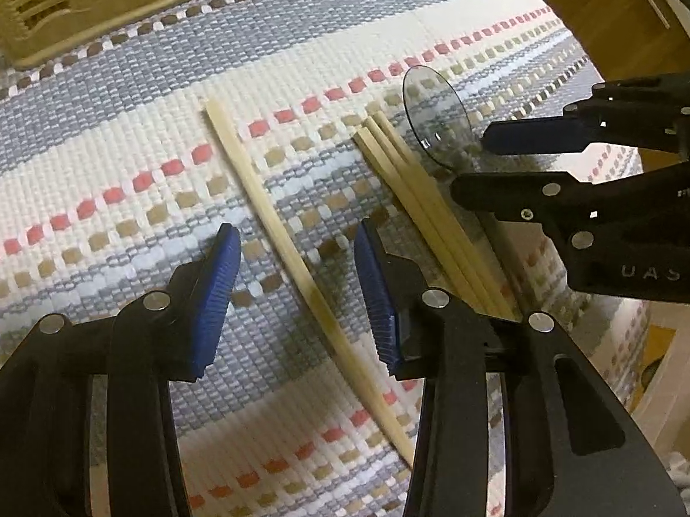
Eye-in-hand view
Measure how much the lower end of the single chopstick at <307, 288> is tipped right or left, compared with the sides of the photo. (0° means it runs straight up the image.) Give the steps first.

Ends: lower <416, 466>; upper <210, 98>
Result: 29° right

